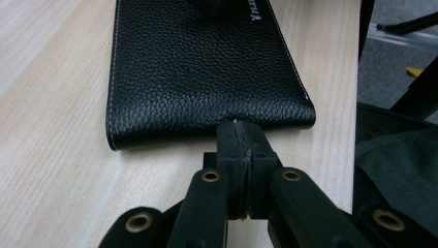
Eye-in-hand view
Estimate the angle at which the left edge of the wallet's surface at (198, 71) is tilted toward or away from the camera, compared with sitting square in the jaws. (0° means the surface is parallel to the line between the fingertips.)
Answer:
Toward by 2 degrees.
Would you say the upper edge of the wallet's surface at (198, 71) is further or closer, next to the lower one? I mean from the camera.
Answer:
Further.
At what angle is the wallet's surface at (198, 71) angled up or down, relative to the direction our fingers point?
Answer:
Up by 43 degrees.
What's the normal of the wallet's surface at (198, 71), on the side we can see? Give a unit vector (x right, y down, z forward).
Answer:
x=0.04, y=-0.43, z=-0.90
